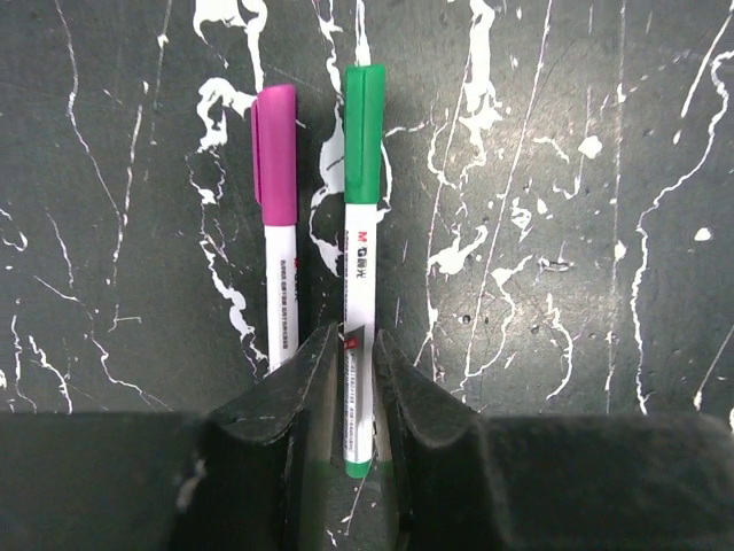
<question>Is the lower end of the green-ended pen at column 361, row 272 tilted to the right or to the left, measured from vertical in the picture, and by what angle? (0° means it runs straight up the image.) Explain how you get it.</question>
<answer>Ends: lower column 357, row 477; upper column 364, row 65
Result: left by 1°</answer>
